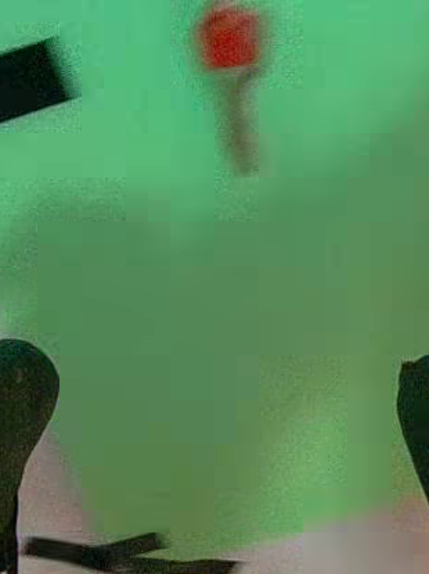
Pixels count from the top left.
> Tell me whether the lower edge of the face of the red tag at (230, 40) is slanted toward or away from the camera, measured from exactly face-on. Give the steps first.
Normal (right, down, forward): [0.13, 0.56, -0.82]
Result: away
